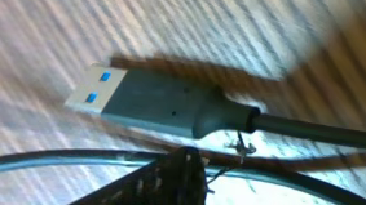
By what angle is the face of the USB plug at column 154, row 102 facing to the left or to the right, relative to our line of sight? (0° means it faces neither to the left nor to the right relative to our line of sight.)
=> left by 40 degrees
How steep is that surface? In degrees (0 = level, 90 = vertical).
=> 31 degrees
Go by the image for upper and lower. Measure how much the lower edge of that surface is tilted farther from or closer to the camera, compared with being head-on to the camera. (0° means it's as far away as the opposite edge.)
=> closer by 15 degrees
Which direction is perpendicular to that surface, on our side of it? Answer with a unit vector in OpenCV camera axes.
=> [-0.58, -0.20, -0.79]
